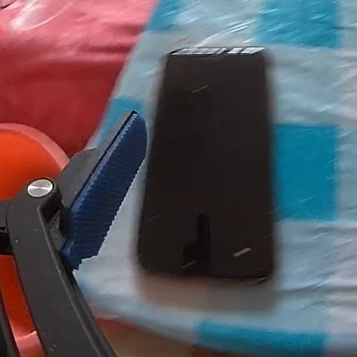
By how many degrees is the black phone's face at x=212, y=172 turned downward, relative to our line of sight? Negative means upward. -22
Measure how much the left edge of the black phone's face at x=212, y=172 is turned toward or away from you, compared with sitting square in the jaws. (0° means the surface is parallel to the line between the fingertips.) Away by 1°.
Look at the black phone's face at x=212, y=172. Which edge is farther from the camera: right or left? Left.
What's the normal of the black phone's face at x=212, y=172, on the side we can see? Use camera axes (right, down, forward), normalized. [-0.22, -0.35, -0.91]
